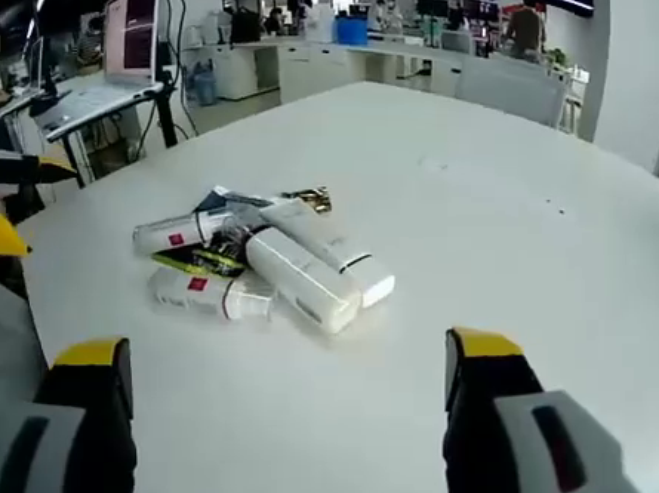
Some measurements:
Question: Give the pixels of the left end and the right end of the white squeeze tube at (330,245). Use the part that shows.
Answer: (269,198) and (392,291)

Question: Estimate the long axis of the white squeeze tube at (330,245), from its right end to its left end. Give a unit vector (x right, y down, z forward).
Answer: (-0.60, -0.46, 0.66)

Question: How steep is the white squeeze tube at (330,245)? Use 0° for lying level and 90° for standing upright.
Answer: 6°

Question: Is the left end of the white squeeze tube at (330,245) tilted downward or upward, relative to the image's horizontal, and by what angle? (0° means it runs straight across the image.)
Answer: 37° up

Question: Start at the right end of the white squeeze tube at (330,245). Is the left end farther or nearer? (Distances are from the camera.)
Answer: farther

